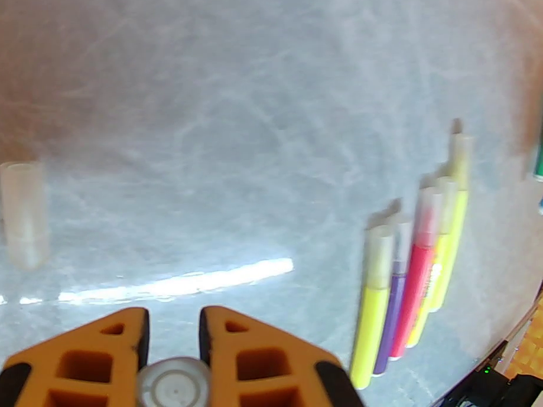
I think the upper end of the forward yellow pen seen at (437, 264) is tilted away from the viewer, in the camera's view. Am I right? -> No.
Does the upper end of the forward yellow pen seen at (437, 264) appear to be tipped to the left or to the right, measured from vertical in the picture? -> Right.
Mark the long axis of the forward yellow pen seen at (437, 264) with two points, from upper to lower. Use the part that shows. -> (452, 177) and (412, 348)
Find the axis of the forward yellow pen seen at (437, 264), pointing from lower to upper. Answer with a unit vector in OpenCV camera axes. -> [0.00, -0.93, -0.37]
